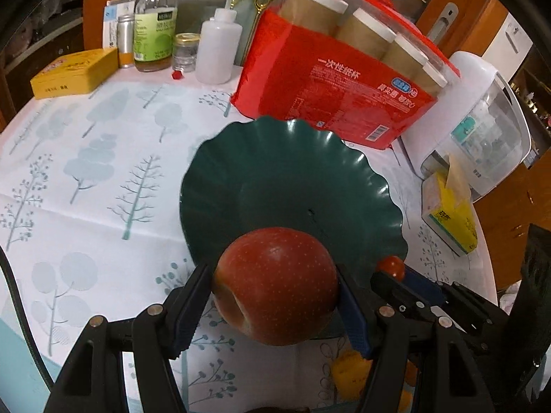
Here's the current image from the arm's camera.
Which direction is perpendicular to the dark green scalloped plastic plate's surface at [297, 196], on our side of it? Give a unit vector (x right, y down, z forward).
[0.32, -0.47, -0.82]
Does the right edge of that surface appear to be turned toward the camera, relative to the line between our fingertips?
No
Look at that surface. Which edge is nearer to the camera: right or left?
The left edge
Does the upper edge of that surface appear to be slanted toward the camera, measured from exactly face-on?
No
